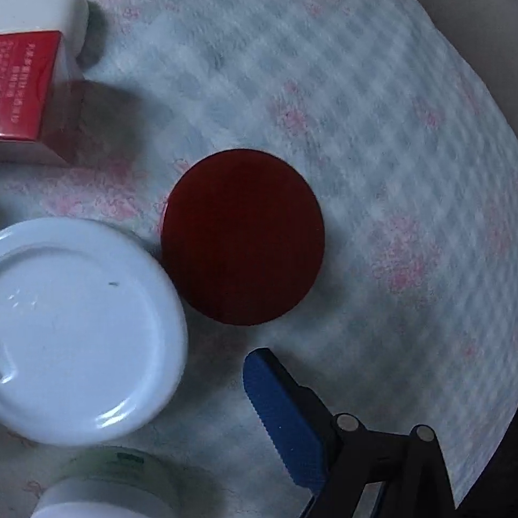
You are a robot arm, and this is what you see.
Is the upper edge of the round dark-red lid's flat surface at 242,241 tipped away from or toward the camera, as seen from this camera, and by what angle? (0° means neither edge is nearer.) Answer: 3° toward
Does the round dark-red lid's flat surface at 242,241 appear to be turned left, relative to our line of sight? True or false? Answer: false
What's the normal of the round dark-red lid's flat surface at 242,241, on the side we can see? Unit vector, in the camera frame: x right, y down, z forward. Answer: x=0.31, y=0.10, z=-0.95
